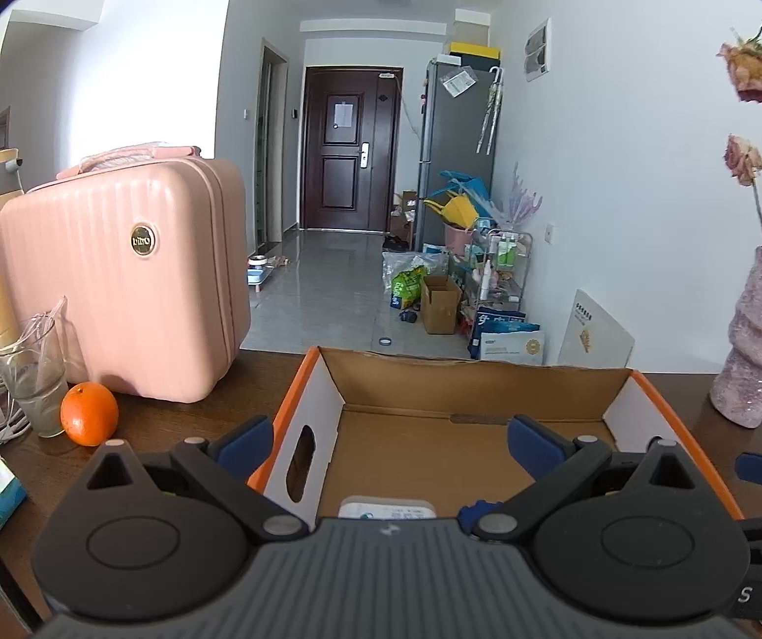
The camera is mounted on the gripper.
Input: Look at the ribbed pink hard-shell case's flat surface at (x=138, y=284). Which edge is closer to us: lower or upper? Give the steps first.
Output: Normal (right, down, forward): [0.03, 0.45, -0.89]
Result: Upper.
